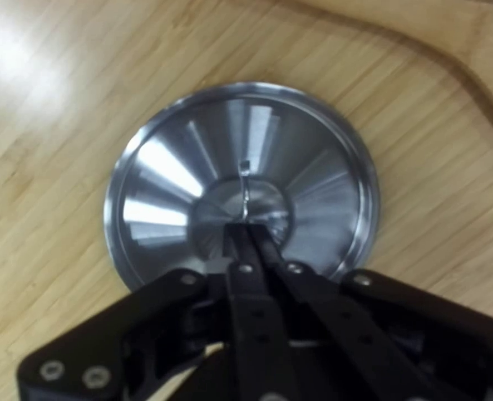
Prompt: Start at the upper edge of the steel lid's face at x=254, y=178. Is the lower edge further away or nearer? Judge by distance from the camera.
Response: further away

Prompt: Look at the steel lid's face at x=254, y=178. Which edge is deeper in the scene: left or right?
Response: right

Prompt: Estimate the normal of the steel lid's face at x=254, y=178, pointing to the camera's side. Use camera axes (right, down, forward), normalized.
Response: x=0.15, y=0.31, z=-0.94

